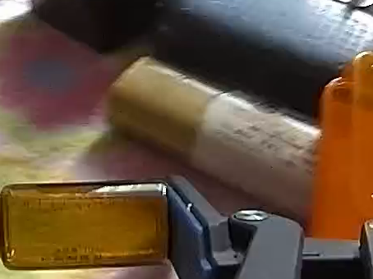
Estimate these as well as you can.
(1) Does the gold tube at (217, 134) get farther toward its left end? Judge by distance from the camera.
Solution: Yes
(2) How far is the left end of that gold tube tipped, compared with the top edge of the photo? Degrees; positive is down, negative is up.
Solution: -25
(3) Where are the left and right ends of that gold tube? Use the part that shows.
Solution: (112, 84) and (322, 184)
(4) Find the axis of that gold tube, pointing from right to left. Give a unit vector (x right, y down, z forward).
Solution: [-0.86, -0.42, 0.29]
